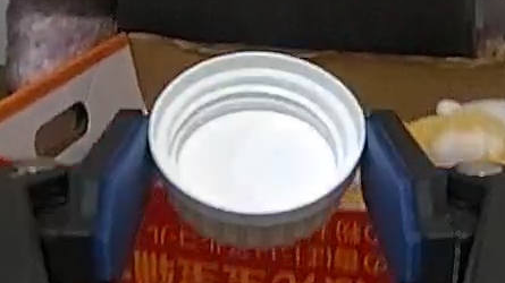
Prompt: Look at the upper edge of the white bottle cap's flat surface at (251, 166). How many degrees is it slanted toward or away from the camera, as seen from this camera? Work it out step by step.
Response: Normal (right, down, forward): [0.03, -0.68, -0.73]
Result: 41 degrees away

